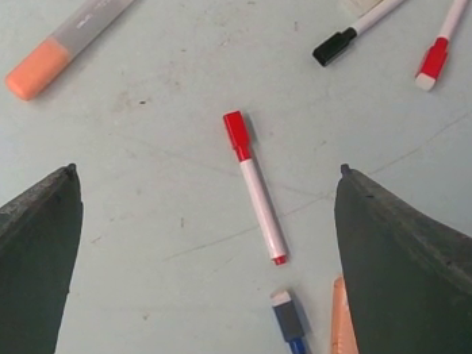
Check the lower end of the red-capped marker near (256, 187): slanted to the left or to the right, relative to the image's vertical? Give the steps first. Ends: lower (282, 265); upper (230, 112)
Result: to the right
